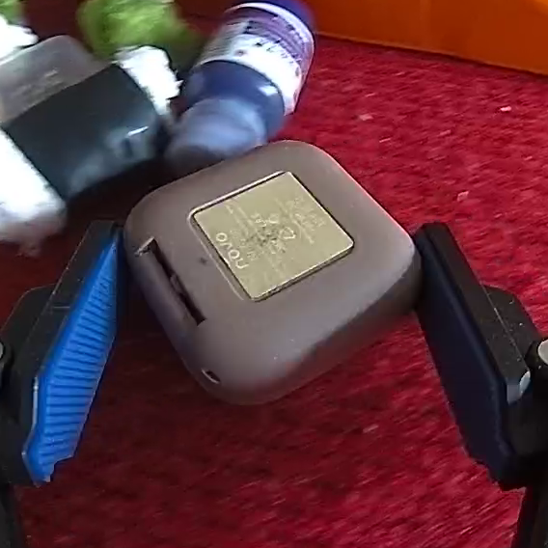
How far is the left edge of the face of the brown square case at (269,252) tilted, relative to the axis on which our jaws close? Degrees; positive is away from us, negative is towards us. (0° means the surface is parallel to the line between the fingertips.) 1
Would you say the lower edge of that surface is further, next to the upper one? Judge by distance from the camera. no
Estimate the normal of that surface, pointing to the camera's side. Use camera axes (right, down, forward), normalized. (-0.01, -0.55, -0.84)
